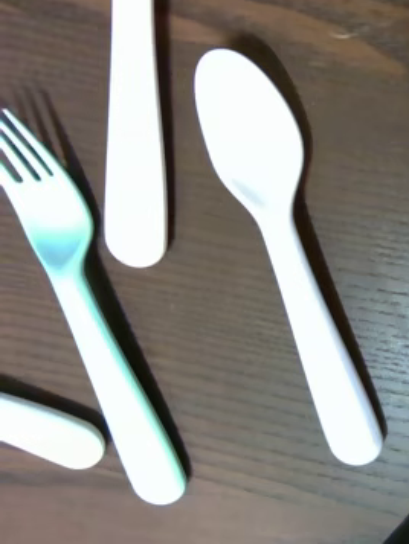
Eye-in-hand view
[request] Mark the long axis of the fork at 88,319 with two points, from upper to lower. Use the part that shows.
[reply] 6,110 and 161,507
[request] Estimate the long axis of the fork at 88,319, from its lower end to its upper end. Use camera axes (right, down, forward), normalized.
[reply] x=-0.27, y=-0.96, z=-0.09
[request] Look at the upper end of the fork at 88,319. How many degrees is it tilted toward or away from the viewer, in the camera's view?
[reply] 8° toward.
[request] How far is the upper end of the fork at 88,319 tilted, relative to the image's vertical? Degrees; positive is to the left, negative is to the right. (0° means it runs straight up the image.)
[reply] 21
